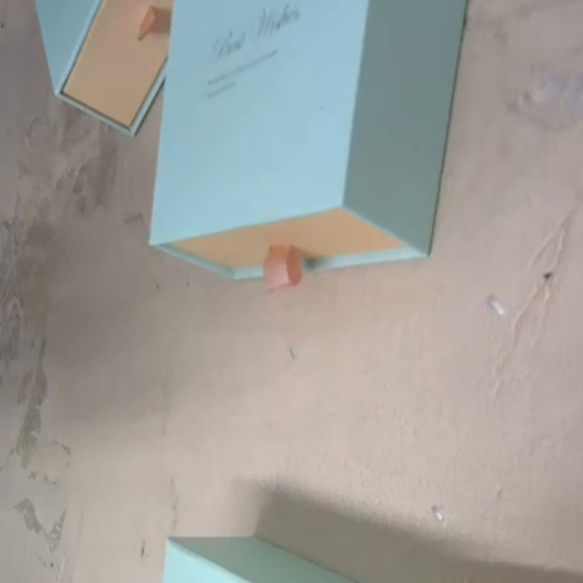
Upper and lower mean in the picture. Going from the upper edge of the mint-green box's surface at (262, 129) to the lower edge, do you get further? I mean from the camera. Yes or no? No
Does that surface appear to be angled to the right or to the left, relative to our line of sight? Left
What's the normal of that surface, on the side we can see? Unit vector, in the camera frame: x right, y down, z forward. (-0.73, -0.25, -0.63)
